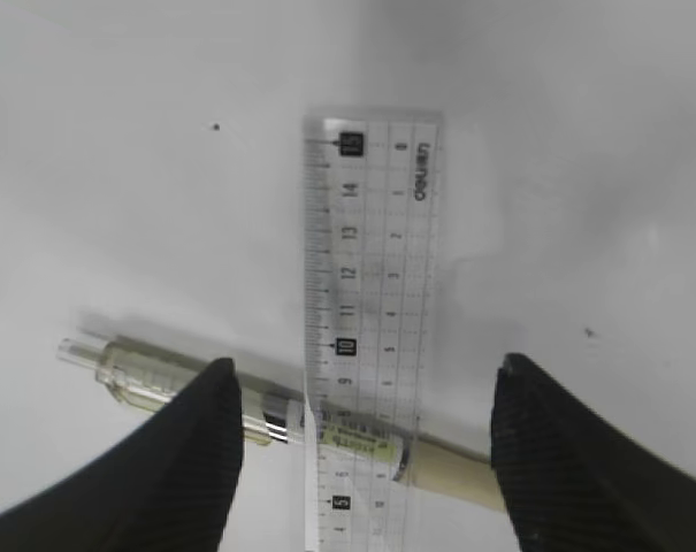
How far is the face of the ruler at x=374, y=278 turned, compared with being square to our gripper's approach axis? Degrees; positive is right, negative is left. -5
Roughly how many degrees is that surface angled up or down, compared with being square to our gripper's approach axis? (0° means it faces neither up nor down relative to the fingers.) down by 6 degrees
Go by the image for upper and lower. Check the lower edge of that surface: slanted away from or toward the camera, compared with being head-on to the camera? away from the camera
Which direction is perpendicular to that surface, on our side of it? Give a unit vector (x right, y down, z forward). [-0.09, 0.54, -0.84]
